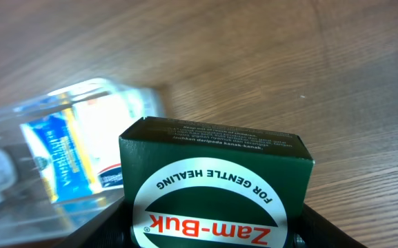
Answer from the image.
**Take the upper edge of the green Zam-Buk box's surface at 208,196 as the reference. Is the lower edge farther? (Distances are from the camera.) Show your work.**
Normal (right, down, forward): (-0.13, 0.28, -0.95)
Result: yes

